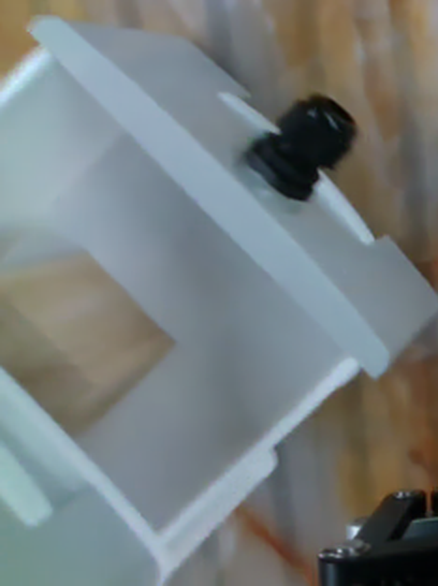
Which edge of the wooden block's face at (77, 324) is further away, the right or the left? Right
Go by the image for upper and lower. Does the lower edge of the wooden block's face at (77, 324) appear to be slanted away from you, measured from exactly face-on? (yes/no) No
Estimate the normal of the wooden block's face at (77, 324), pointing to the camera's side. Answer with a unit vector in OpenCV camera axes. [0.60, -0.63, -0.49]
